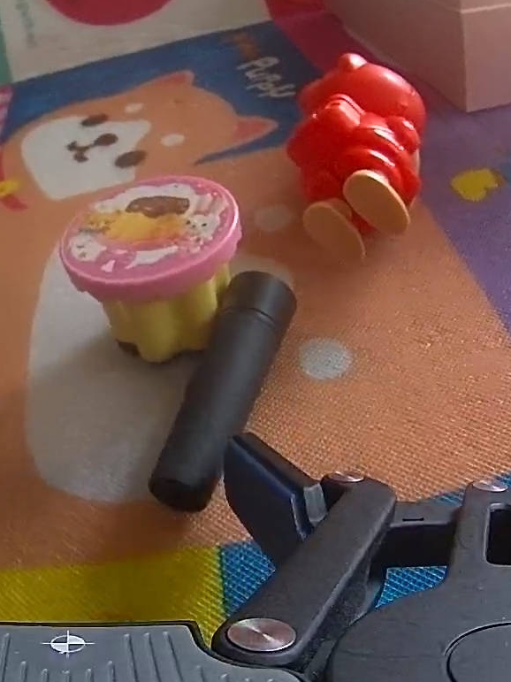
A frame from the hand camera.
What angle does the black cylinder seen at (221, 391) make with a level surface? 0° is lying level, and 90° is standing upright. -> 7°
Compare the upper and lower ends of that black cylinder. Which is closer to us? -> the lower end
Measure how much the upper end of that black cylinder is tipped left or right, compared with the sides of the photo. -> 23° right
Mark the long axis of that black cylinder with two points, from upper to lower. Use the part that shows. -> (268, 274) and (170, 507)
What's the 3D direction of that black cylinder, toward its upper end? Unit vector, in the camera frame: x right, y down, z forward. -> x=0.30, y=-0.77, z=0.56
